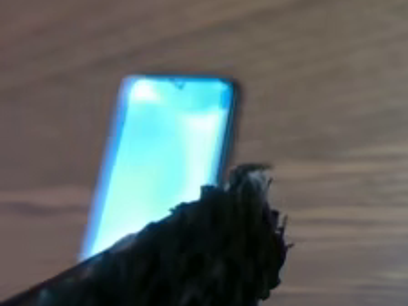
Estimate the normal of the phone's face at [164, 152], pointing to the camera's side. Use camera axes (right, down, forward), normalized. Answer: [-0.66, -0.06, -0.75]
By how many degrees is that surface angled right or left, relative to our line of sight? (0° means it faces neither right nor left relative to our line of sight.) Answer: 44° left
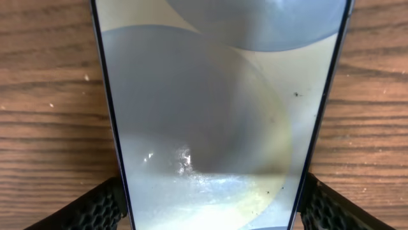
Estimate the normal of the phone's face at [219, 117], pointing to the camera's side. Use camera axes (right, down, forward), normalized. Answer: [0.00, 0.39, -0.92]
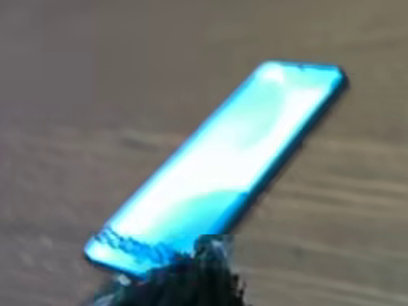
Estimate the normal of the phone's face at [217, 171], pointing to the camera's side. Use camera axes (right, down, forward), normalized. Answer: [-0.54, -0.66, -0.52]
